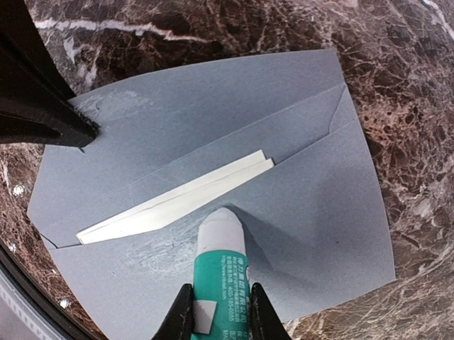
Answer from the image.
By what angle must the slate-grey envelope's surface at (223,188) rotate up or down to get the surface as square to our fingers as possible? turn it down by 13°
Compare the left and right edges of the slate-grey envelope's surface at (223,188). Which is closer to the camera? the right edge
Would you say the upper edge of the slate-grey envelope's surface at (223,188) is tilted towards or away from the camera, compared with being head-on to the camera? towards the camera
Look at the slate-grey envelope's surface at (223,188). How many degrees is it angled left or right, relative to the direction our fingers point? left by 11°
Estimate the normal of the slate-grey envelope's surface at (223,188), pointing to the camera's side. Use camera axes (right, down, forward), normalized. [-0.16, 0.21, -0.96]
